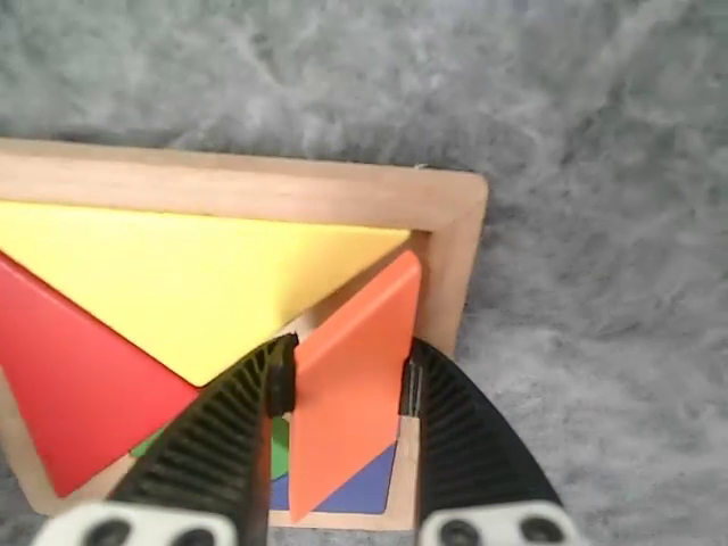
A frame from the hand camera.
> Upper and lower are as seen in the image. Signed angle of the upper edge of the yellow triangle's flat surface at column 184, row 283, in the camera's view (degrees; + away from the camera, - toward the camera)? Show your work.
Normal (right, down, forward): (0.00, 0.54, -0.84)
Result: -36
